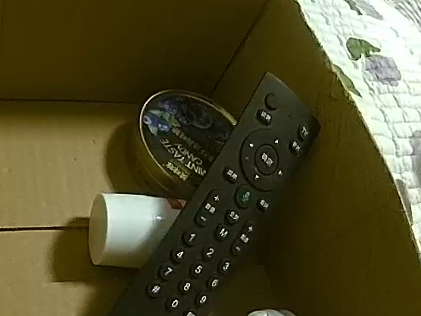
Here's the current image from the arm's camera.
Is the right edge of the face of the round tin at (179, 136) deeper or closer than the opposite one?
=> Deeper
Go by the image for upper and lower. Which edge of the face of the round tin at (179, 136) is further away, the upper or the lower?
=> Upper
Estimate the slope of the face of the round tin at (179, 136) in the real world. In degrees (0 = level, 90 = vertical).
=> 3°
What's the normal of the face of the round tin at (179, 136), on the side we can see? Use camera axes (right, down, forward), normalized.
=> [0.38, -0.57, -0.73]
